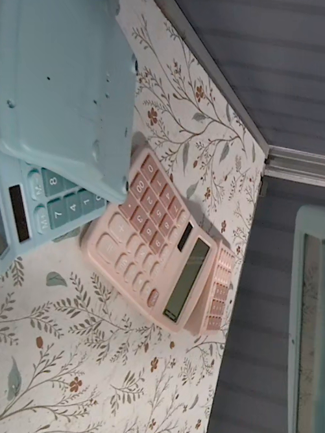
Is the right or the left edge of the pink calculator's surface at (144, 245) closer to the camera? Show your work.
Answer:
Normal (right, down, forward): [0.77, 0.05, -0.63]
Result: Left.
